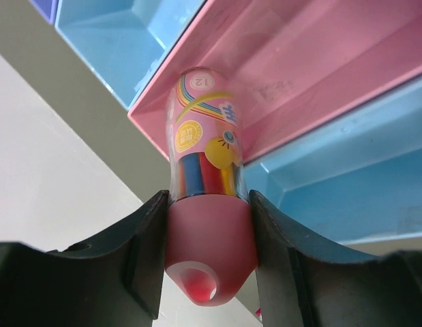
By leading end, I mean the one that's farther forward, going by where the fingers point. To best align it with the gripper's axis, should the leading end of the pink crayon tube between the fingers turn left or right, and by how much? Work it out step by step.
Ends: upper (196, 68); lower (217, 305)
Axis, lower to upper (right, down, forward): (-0.08, -0.85, 0.52)
Fingers: (0.00, -0.76, 0.65)
Result: turn it right by 5 degrees
